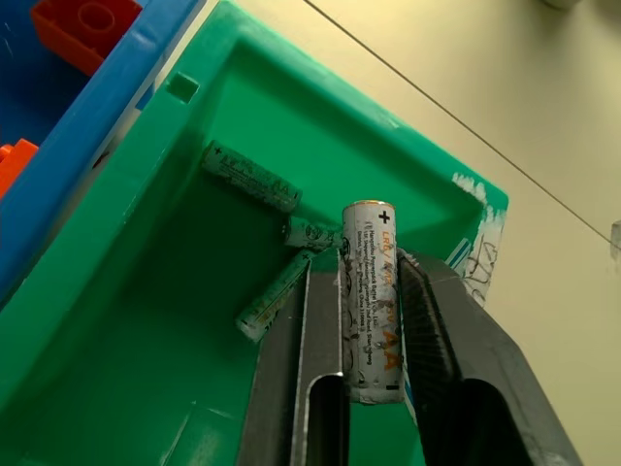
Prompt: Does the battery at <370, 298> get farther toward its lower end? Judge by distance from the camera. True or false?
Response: False.

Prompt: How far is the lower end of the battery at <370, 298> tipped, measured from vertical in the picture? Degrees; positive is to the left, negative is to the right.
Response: -1

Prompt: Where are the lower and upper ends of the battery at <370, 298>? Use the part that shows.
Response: <372, 404> and <368, 200>

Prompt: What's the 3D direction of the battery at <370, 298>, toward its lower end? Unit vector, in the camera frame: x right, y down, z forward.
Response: x=-0.04, y=0.93, z=-0.35

